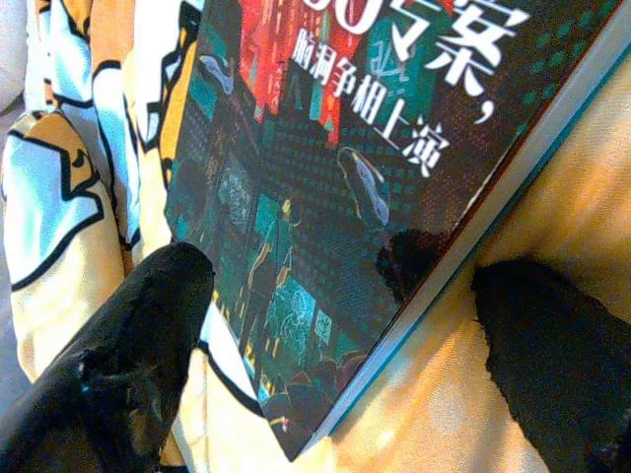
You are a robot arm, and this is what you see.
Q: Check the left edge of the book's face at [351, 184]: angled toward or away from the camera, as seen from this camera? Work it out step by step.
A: Normal (right, down, forward): [-0.83, 0.13, -0.54]
Result: away
